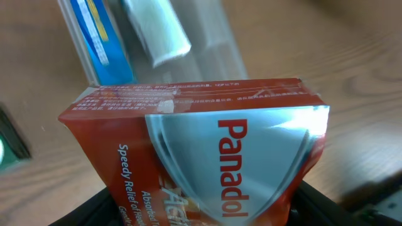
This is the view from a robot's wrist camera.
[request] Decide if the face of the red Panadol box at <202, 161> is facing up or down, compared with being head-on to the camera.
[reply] down
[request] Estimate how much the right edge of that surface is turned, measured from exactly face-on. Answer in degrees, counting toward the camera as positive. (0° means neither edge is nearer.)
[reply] -1
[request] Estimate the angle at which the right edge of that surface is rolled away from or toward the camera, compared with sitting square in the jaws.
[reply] 1° away
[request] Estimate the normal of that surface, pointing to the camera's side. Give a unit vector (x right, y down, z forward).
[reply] (0.00, 0.41, -0.91)
